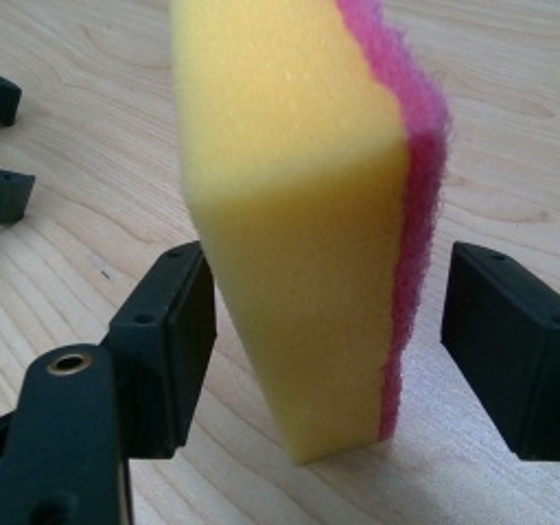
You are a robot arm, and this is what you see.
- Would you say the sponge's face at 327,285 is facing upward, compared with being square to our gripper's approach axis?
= nope
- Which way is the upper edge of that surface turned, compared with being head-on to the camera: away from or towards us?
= towards us
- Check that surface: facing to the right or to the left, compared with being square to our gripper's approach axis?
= to the right
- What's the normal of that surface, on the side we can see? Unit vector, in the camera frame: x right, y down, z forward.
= (0.11, 0.79, -0.61)
